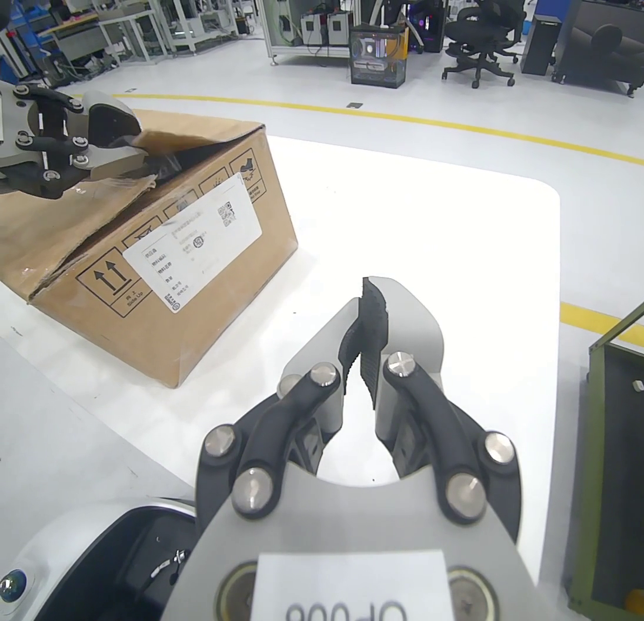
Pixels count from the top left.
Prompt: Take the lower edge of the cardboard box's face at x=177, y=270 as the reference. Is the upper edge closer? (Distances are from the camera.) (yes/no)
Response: yes

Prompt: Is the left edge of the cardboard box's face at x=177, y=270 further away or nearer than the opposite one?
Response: nearer

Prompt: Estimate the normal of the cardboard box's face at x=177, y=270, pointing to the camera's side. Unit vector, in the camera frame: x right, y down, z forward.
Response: [0.83, 0.35, -0.43]

